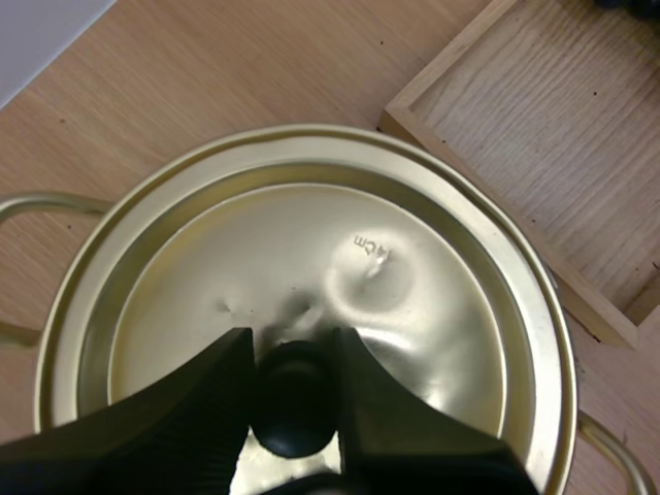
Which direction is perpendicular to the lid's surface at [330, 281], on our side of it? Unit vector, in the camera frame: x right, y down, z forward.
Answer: x=-0.02, y=-0.06, z=-1.00
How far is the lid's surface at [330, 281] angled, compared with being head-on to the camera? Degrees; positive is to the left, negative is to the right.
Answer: 1
